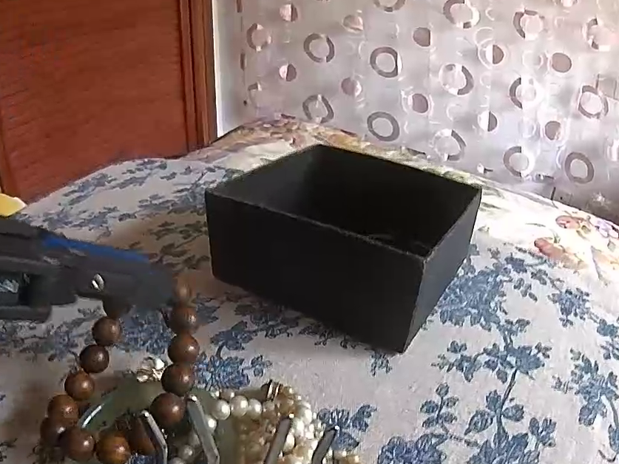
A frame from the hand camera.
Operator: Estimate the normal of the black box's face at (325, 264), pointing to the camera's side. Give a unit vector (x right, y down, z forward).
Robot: (-0.51, 0.37, -0.77)
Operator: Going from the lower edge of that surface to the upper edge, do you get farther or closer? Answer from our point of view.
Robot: Closer.
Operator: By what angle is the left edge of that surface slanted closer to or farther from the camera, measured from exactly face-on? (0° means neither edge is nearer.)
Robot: Farther by 33 degrees.
